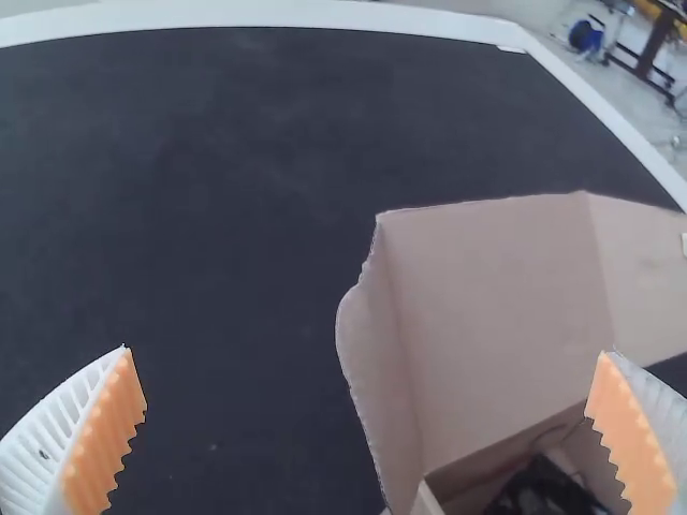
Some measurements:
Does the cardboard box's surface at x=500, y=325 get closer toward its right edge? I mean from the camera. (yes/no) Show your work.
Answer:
Normal (right, down, forward): x=0.42, y=-0.08, z=-0.90
Result: No.
